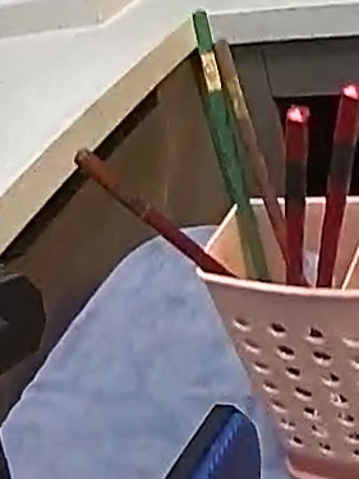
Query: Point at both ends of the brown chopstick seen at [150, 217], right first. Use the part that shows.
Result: [228, 278] and [75, 154]
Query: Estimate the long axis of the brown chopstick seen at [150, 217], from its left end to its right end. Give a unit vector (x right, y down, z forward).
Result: [0.71, 0.54, 0.45]
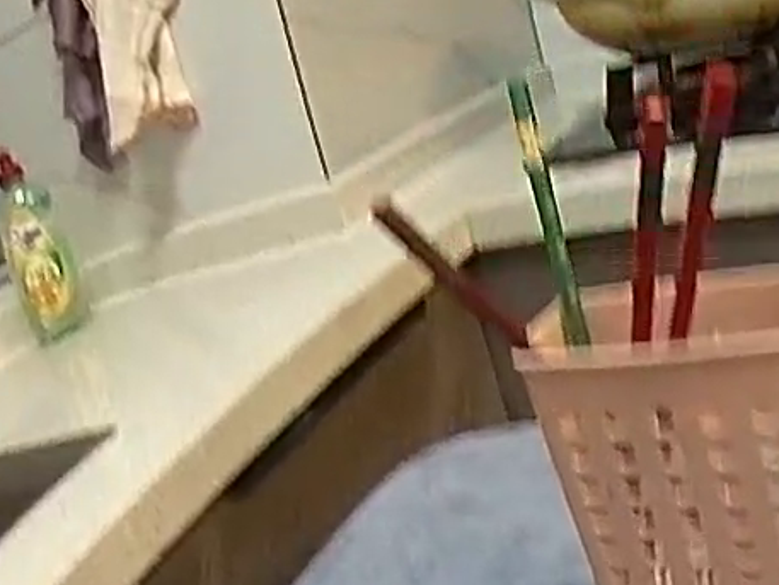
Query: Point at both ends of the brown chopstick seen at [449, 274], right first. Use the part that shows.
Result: [525, 346] and [373, 204]
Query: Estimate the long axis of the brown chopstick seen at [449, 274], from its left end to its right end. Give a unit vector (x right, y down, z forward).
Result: [0.72, 0.64, 0.26]
